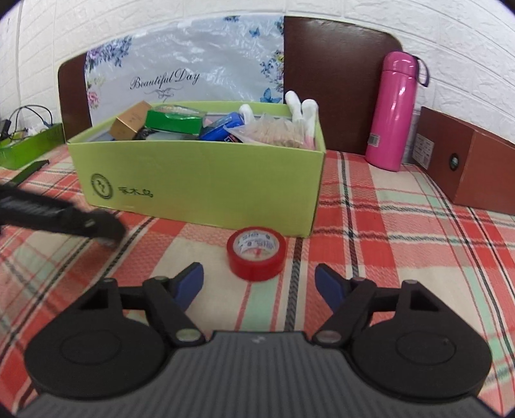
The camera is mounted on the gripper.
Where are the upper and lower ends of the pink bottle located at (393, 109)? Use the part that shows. (401, 51) and (380, 168)
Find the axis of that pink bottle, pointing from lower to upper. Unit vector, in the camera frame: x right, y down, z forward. (0.15, -0.90, -0.41)
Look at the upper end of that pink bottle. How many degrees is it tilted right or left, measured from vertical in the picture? right by 10°
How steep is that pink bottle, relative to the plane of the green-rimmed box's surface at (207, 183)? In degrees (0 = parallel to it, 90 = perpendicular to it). 14°
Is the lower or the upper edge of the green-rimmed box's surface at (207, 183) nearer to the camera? upper
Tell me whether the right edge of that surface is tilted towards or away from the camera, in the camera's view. towards
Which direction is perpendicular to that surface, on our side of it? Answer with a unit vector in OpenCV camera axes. (-0.19, 0.59, -0.78)
